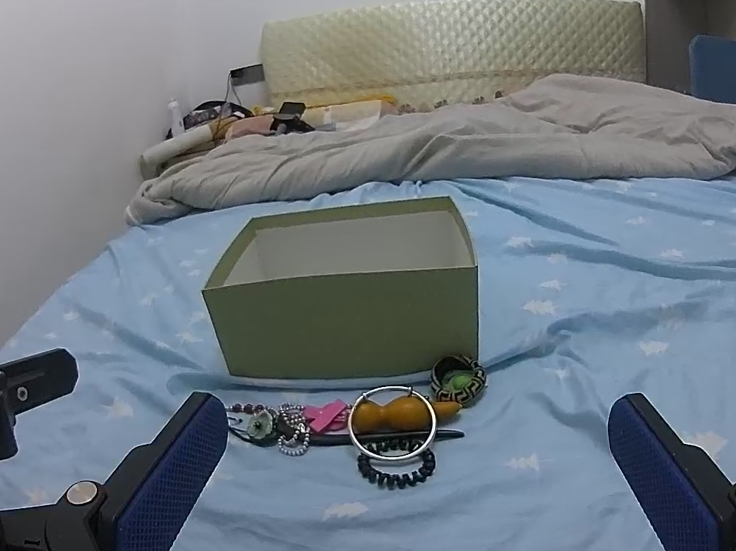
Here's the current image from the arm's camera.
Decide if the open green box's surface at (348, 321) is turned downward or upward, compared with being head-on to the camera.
Downward.
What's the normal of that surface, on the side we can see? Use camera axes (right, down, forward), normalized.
(-0.07, 0.40, -0.91)
